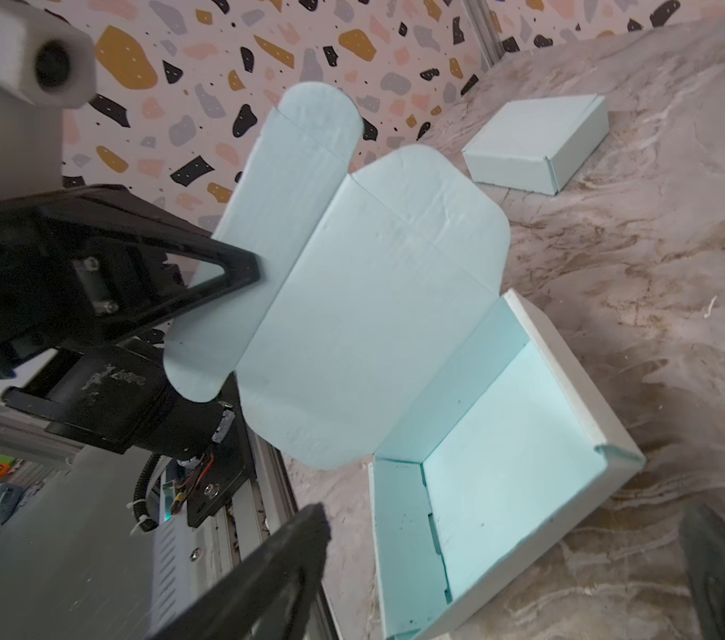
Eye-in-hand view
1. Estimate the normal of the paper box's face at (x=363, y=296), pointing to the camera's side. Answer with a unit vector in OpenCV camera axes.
(-0.27, 0.43, -0.86)
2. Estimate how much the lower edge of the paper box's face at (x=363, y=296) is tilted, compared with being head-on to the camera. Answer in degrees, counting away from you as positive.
23
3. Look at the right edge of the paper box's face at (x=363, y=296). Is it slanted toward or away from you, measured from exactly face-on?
Toward me.
